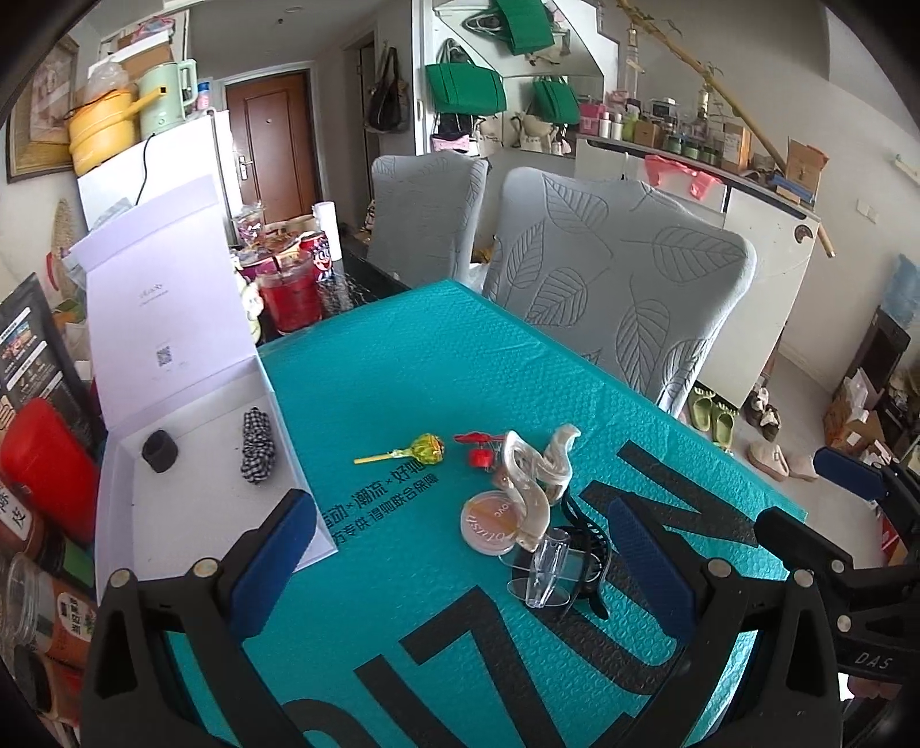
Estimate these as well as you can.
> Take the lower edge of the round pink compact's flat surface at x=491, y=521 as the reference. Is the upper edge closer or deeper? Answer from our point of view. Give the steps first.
Normal (right, down, forward): (-0.03, -0.79, -0.61)
Result: Deeper
